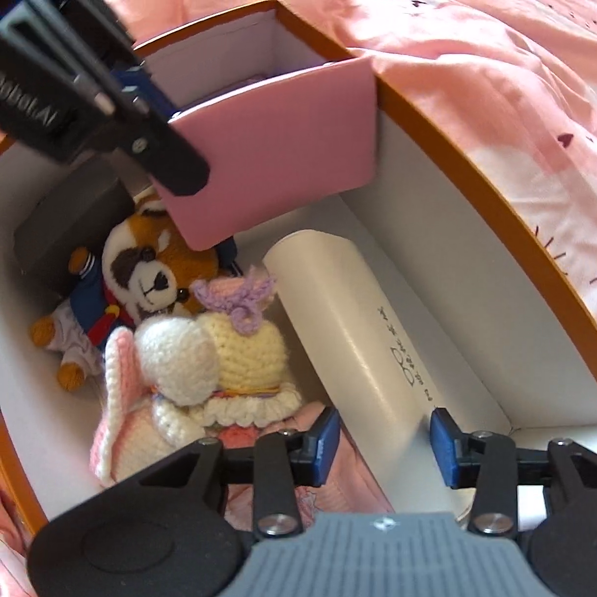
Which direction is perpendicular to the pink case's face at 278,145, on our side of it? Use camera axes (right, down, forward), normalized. [0.35, 0.71, -0.62]
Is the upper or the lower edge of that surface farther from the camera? the lower edge
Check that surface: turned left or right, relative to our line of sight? right
